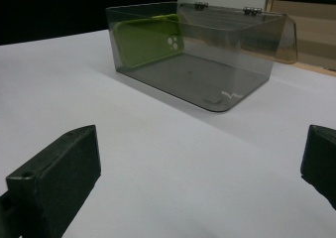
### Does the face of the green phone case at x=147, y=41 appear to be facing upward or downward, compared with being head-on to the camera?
downward

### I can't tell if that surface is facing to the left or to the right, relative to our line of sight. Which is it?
to the left

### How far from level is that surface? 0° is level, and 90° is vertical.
89 degrees

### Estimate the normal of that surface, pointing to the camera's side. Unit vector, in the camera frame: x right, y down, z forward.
x=-0.69, y=0.43, z=-0.59

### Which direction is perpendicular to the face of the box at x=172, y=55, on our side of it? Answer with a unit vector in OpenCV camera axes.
x=-0.68, y=0.42, z=-0.60

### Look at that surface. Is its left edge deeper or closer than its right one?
deeper

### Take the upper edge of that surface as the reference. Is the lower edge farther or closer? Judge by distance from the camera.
farther

